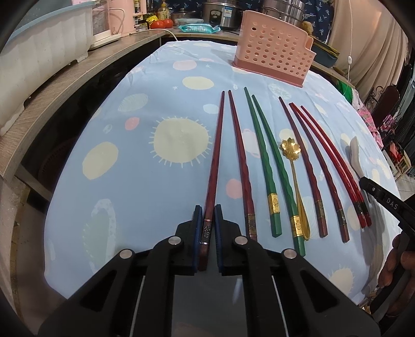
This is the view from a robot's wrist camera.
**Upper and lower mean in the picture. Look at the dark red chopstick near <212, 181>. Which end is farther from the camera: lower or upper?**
the upper end

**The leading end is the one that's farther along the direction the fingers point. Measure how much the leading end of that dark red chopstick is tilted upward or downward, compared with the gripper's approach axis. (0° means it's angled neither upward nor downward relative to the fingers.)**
upward by 40°

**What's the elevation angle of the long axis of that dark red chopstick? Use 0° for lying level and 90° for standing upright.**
2°

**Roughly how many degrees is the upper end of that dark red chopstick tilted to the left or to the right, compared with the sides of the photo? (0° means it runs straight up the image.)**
to the right by 7°

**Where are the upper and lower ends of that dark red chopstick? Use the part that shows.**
<223, 91> and <200, 271>

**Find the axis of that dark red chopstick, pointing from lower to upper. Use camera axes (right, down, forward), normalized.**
[0.12, -0.81, 0.57]

